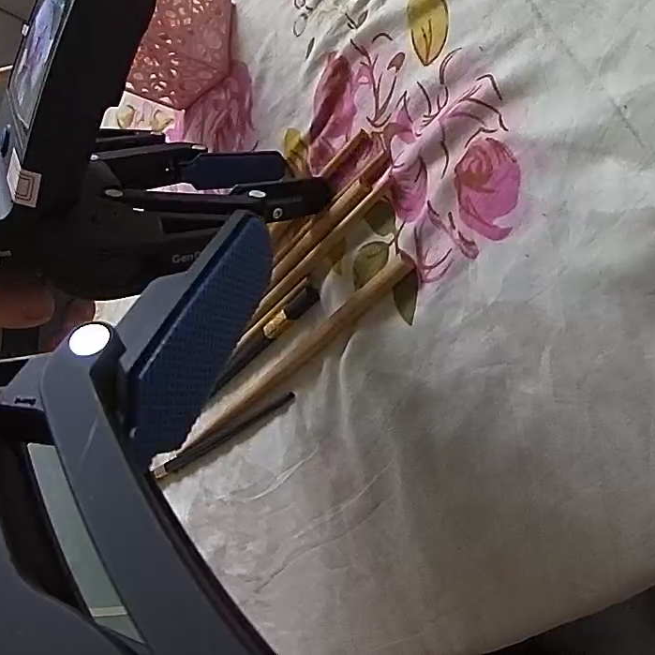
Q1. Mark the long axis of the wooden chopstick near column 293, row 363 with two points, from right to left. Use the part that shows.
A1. column 408, row 257 and column 177, row 463

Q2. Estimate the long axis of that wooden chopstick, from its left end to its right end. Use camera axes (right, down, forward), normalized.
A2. [0.57, -0.54, -0.62]

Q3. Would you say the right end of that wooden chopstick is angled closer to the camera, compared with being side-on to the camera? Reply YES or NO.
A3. YES

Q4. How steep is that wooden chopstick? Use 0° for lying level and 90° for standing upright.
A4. 1 degree.

